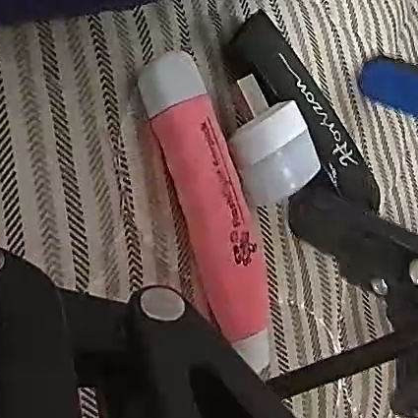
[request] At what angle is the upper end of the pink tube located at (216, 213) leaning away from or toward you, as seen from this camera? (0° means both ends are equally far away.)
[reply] Toward by 7°
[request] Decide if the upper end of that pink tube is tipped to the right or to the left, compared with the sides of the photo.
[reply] Left
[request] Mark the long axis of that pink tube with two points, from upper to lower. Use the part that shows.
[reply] (158, 57) and (257, 373)
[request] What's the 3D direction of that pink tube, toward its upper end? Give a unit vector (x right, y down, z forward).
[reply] (-0.36, -0.93, -0.10)
